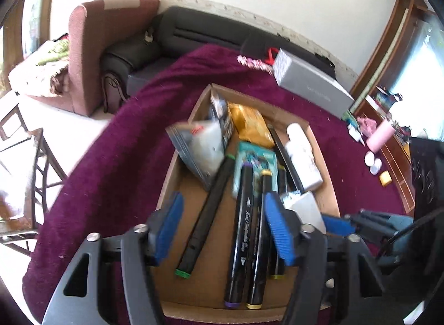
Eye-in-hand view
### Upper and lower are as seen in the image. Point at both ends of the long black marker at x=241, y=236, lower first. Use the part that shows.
x=231, y=307 and x=248, y=163

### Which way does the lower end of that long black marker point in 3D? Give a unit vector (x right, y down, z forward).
x=-0.14, y=0.83, z=-0.54

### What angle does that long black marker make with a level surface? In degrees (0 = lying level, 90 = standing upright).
7 deg.

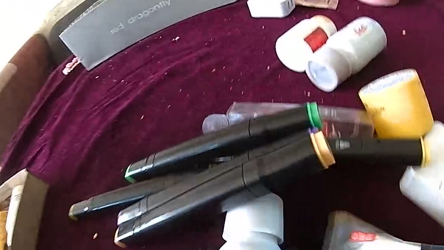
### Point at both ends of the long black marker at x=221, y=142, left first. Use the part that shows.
x=124, y=176 and x=319, y=114

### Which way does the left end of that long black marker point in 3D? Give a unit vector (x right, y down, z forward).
x=-0.84, y=0.29, z=0.46

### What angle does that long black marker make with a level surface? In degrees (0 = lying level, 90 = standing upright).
12 deg.

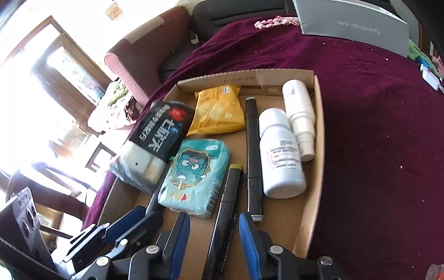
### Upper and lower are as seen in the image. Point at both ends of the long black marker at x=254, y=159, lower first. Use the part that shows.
x=254, y=221 and x=250, y=97

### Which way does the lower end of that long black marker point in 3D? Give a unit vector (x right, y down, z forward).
x=-0.07, y=0.78, z=-0.62

